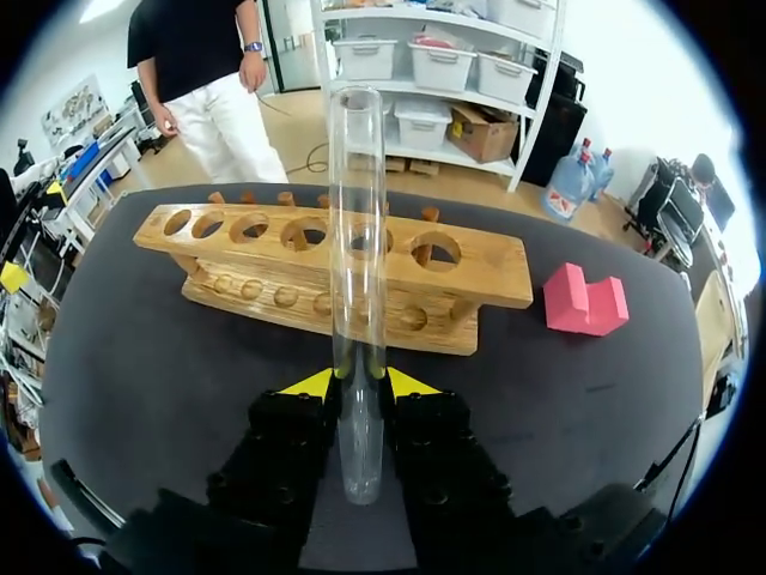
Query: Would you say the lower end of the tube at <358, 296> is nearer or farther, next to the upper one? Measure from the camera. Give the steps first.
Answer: Ends: lower <361, 504>; upper <360, 86>
Axis, upper to lower (right, down, forward): [-0.01, 0.99, 0.11]
Result: Farther.
